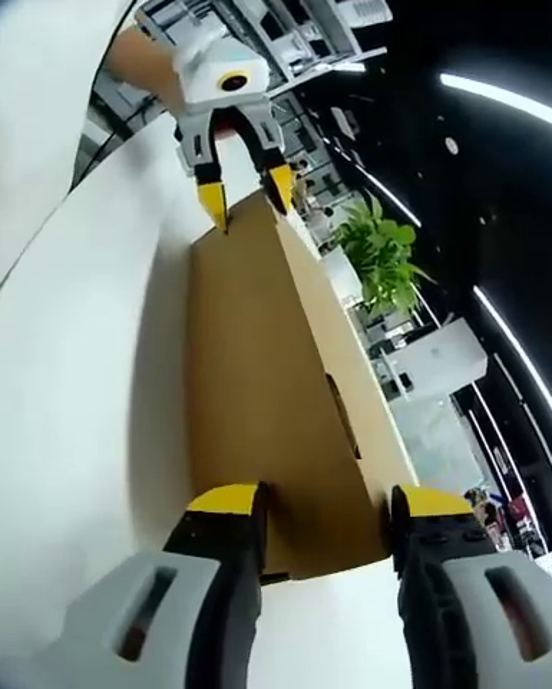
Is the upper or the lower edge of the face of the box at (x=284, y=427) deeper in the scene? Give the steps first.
Normal (right, down, forward): [-0.56, -0.46, -0.69]
Result: Upper.
